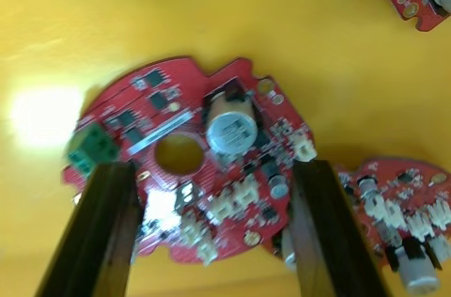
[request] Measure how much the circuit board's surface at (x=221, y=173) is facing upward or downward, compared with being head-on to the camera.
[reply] Down by 41 deg
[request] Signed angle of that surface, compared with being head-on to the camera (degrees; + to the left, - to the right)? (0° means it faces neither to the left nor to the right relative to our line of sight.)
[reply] -2
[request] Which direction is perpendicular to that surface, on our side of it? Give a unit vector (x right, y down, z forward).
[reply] [0.03, 0.61, -0.79]
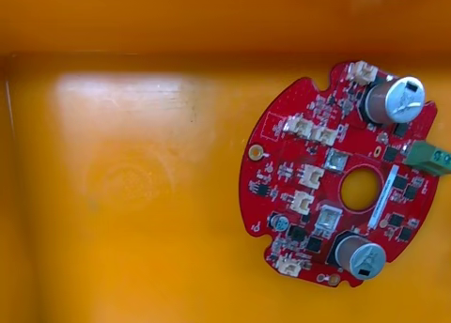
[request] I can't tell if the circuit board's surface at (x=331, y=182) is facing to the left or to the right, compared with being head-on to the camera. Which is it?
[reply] Right
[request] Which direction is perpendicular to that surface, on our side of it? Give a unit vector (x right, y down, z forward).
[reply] [0.18, 0.05, -0.98]
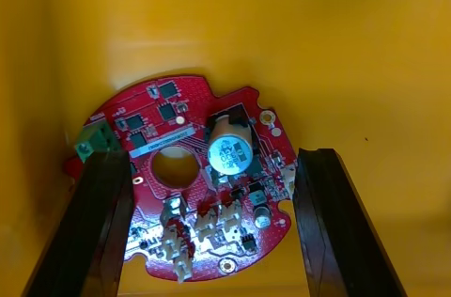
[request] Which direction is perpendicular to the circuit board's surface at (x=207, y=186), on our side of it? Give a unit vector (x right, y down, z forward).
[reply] [-0.04, 0.56, -0.83]
